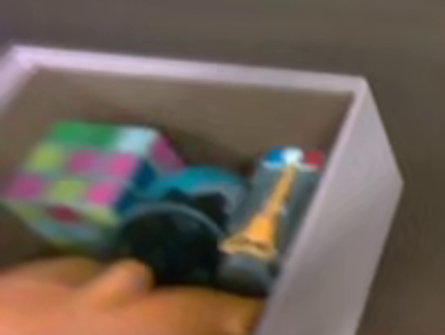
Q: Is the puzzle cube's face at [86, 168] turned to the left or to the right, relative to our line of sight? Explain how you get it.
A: Normal (right, down, forward): x=-0.22, y=-0.52, z=-0.82
Result: To the left.
